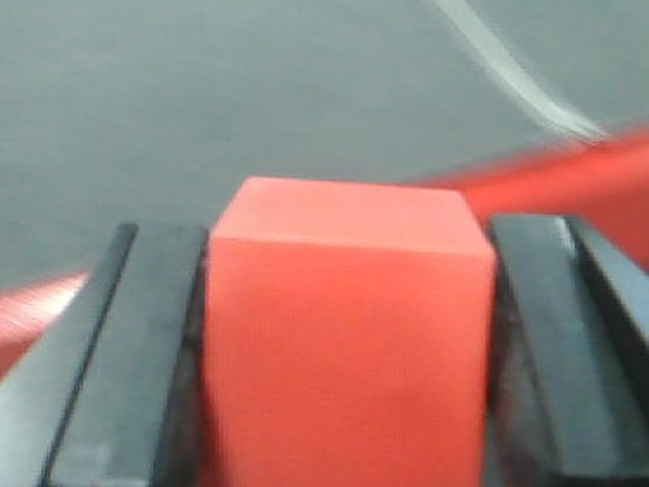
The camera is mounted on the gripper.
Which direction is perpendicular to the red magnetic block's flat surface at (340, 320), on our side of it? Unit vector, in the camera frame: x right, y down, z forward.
x=-0.04, y=0.33, z=-0.94
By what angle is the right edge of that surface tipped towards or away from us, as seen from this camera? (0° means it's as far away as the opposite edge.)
Towards by 2°
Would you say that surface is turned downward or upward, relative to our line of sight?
Down
